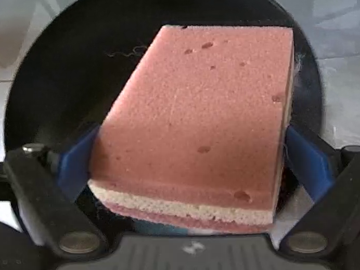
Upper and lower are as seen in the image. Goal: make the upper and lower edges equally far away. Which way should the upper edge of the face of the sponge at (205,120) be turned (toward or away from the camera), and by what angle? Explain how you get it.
Normal (right, down, forward): x=-0.14, y=-0.67, z=-0.73
Result: Turn it toward the camera by 44 deg
